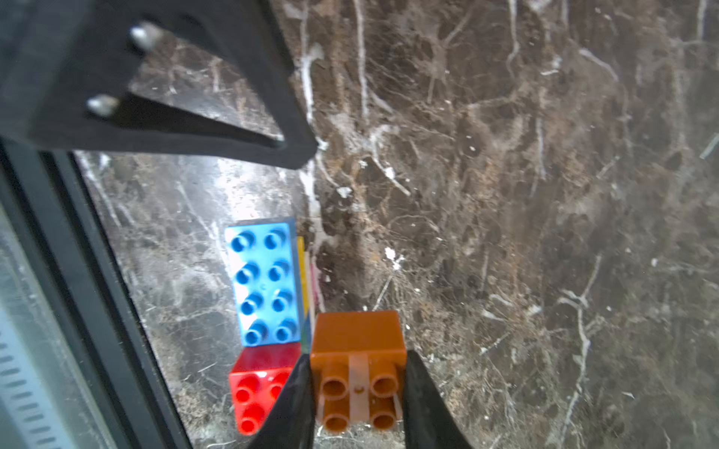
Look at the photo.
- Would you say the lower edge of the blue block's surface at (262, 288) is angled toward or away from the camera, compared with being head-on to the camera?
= Away
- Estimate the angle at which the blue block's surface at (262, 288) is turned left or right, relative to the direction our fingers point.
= Right by 9°
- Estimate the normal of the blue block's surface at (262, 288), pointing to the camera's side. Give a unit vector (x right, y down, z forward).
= x=0.15, y=0.17, z=-0.97
